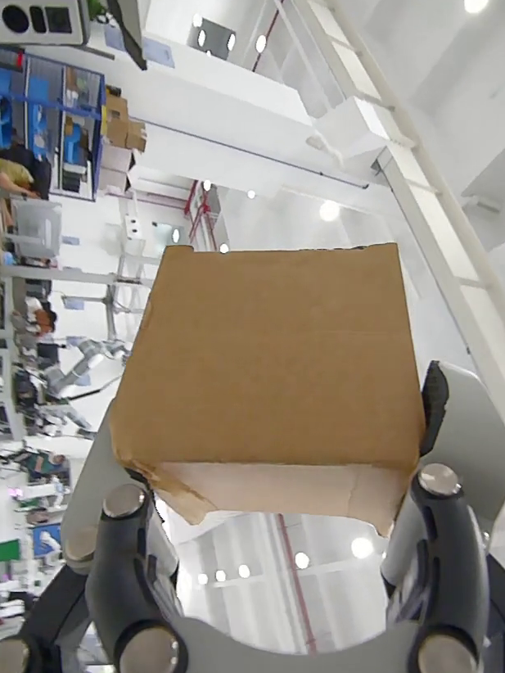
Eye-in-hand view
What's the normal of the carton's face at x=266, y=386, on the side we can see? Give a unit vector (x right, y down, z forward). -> x=-0.18, y=-0.60, z=-0.78
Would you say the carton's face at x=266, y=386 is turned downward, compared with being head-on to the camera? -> No
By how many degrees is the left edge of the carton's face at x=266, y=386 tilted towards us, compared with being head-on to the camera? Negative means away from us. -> -10
